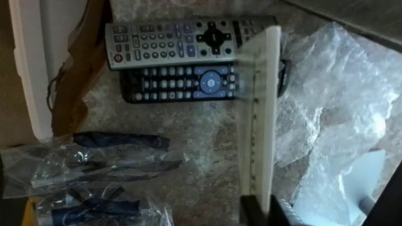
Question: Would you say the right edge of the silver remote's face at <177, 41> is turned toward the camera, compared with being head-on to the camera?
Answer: no

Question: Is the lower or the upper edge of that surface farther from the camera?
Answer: upper

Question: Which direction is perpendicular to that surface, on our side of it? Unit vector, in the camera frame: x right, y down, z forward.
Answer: [0.19, -0.29, -0.94]

